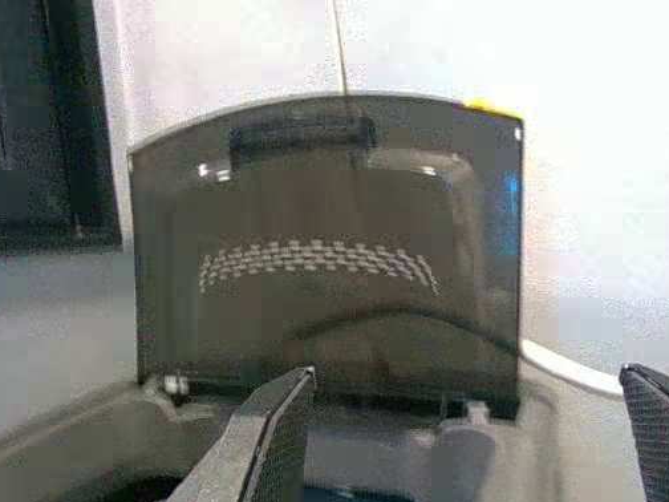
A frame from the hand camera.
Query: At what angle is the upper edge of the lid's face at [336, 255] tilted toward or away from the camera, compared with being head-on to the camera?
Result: toward the camera by 1 degree
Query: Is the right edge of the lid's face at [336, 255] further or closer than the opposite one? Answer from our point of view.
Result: closer
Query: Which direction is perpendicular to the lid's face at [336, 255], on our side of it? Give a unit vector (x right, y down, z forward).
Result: x=-0.44, y=0.01, z=-0.90
